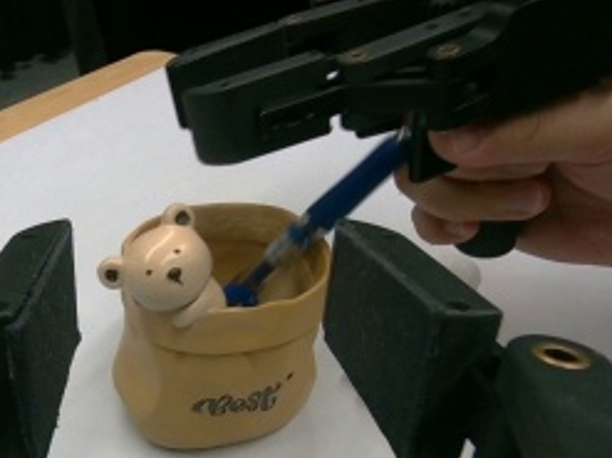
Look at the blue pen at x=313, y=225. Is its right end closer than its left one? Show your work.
Ends: right x=406, y=141; left x=228, y=300
Axis, left to right (right, down, forward): (0.72, -0.66, -0.19)
Result: Yes

